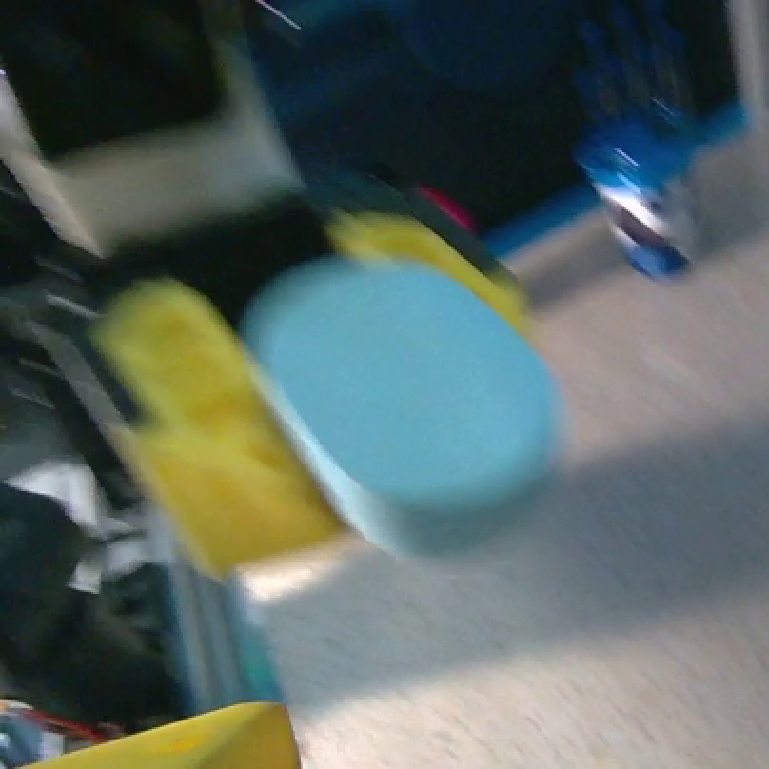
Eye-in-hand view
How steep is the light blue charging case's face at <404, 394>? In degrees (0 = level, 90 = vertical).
22°
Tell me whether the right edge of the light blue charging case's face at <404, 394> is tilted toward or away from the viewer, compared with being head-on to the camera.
Toward
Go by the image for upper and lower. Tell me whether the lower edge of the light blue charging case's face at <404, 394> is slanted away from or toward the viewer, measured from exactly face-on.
Toward
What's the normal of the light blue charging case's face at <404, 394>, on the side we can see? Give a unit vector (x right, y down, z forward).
[-0.18, -0.60, -0.78]
